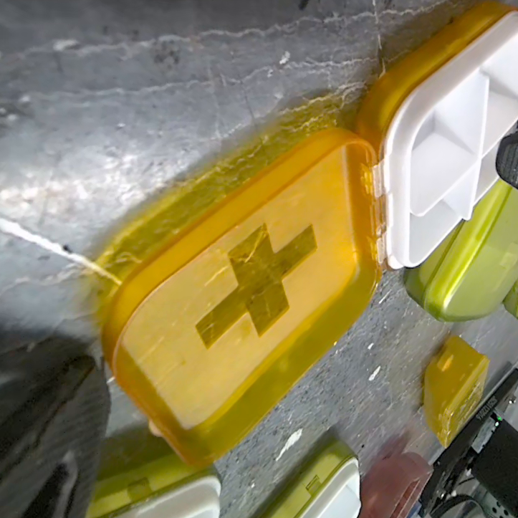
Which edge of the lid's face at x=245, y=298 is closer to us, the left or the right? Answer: left
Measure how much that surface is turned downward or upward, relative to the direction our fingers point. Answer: 6° down
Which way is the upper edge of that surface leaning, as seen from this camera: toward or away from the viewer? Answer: toward
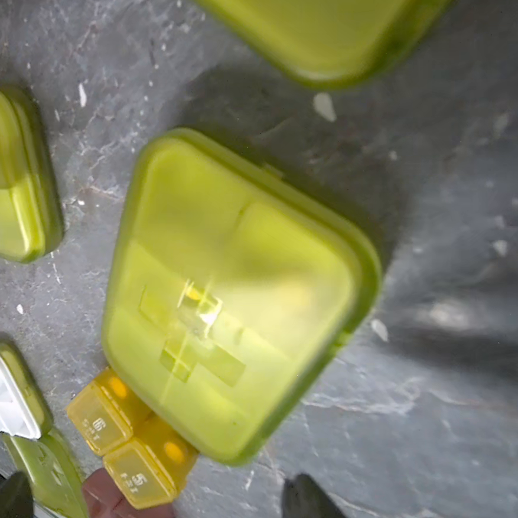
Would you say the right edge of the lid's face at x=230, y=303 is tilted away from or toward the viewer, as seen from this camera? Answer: toward
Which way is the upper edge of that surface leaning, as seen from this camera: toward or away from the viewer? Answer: toward
